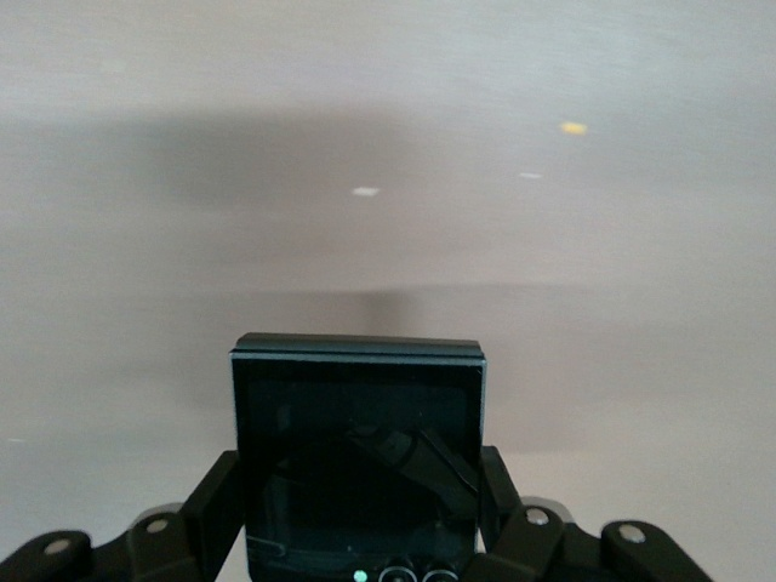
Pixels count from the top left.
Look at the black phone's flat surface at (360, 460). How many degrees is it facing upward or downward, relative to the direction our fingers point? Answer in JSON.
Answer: {"direction": "down", "degrees": 5}
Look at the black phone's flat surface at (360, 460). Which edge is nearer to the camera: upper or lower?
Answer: The upper edge.
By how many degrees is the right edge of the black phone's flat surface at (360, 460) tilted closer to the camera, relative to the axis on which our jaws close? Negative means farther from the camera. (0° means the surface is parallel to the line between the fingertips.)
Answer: 4
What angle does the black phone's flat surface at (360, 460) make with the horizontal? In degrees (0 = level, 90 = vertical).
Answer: 11°.
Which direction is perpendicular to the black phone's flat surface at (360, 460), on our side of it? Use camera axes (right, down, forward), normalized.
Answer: (-0.06, 0.19, -0.98)
